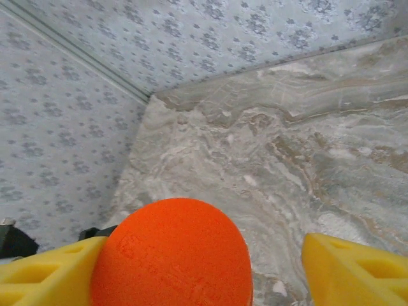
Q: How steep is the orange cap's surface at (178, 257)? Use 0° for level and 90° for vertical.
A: 39°
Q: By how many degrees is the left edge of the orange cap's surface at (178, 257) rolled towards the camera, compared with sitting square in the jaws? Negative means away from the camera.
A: 2
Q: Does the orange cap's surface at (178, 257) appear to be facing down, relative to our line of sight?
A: no
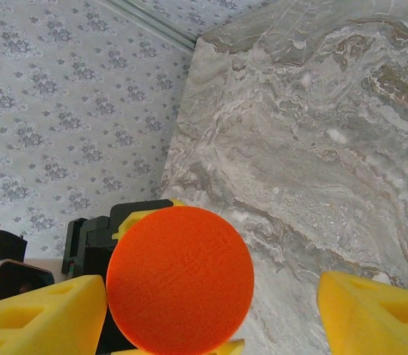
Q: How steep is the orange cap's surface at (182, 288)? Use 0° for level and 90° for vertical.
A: 53°
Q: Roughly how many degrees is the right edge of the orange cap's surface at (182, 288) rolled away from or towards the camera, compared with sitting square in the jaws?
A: 3° away
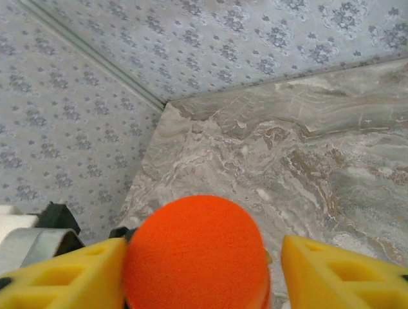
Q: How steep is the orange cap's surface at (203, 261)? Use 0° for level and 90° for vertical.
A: 41°
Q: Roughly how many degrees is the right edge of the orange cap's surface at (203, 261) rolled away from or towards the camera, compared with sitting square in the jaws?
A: 3° away
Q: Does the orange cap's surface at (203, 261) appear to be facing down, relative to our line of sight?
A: no
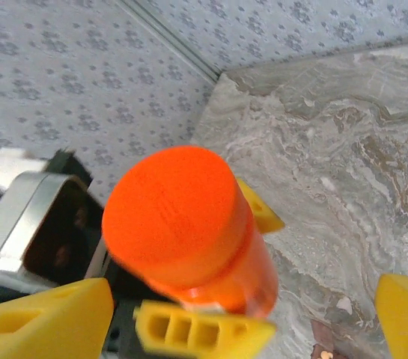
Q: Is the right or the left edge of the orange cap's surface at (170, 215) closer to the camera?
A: right
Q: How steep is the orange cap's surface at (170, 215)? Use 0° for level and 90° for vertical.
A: 27°
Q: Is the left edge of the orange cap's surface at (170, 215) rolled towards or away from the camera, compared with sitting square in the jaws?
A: away
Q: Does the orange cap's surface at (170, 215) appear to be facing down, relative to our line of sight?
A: no
